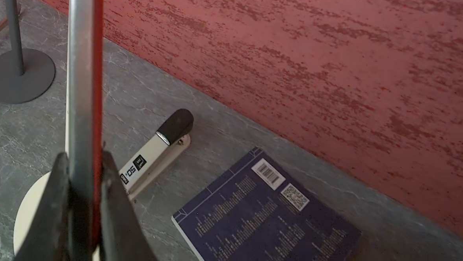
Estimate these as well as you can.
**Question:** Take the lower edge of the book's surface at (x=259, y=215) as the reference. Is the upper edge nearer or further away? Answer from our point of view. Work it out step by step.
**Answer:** Normal (right, down, forward): x=0.33, y=-0.61, z=-0.72
Result: further away

